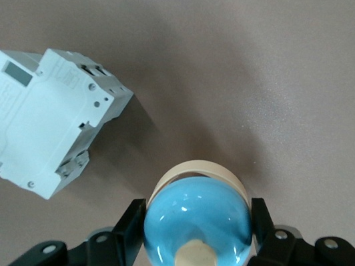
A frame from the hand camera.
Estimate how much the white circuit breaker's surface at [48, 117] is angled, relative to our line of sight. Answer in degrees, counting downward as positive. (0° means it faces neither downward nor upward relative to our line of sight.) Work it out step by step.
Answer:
Normal (right, down, forward): x=-0.13, y=0.22, z=-0.97
Result: 11
